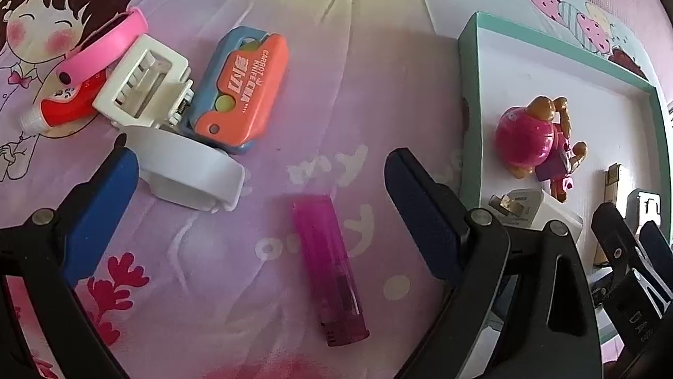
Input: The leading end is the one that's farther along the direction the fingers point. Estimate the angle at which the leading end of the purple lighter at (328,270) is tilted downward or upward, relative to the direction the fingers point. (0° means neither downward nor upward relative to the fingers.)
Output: upward by 39 degrees
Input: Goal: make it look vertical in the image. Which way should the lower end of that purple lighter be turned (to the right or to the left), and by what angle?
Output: turn it to the left by 16 degrees
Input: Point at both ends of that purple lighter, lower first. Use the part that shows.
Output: (348,344) and (306,193)
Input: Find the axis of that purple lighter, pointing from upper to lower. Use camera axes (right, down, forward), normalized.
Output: (0.31, 0.94, -0.15)
